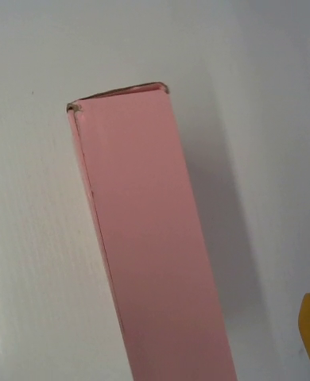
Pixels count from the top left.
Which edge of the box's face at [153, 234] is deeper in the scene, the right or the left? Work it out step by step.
Normal (right, down, forward): (0.17, -0.05, -0.98)
Result: right

